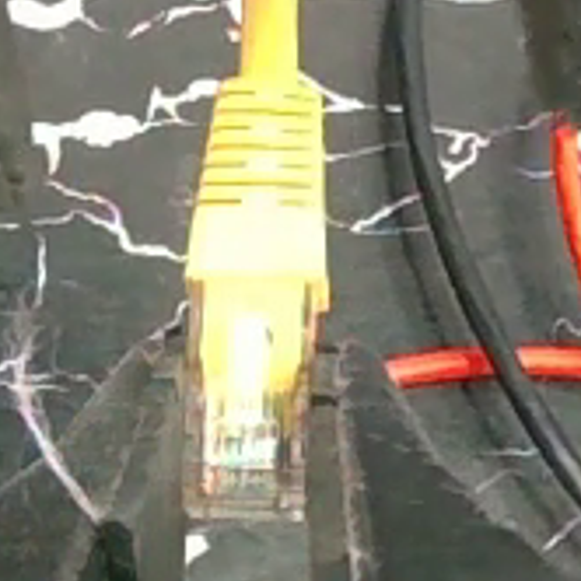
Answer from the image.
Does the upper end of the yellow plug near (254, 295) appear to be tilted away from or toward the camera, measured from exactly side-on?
Away from the camera.
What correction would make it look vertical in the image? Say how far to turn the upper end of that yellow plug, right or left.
Turn it left by 4°.
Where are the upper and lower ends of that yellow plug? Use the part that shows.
(271, 76) and (238, 518)
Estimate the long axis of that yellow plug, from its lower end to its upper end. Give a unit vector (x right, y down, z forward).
x=0.06, y=-0.92, z=0.38
